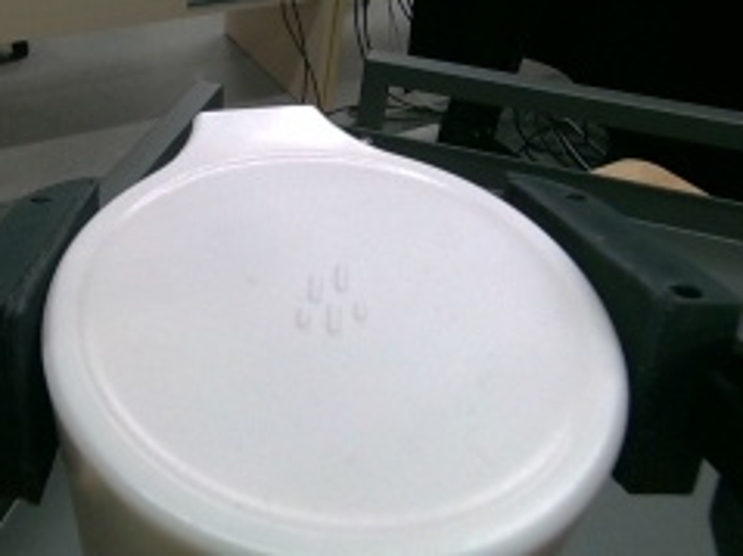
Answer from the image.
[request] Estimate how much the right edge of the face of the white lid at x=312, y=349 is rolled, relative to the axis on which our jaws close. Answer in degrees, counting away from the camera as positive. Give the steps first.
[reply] Normal (right, down, forward): x=0.16, y=-0.69, z=-0.71
Line between the fingertips: x=0.98, y=-0.01, z=0.20
Result: 2
